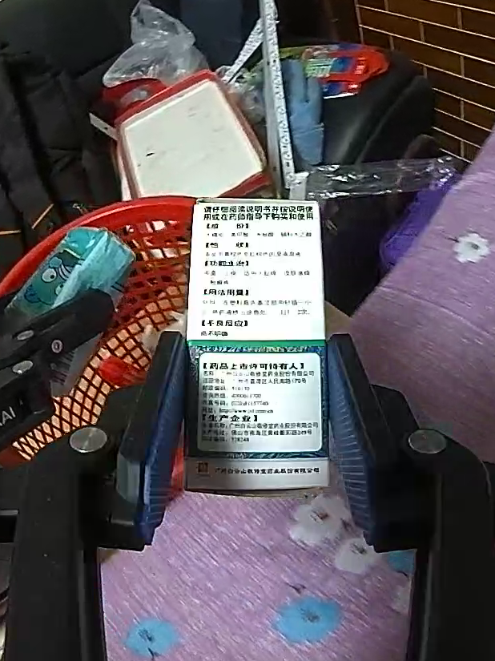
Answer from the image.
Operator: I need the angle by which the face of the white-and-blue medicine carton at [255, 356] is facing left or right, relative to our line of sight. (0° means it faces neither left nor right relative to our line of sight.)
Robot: 0°.
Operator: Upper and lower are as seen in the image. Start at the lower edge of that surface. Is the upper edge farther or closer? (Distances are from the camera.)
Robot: Farther.
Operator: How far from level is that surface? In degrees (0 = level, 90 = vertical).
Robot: 26°.
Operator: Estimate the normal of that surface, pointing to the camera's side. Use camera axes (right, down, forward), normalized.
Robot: x=-0.02, y=-0.19, z=-0.98
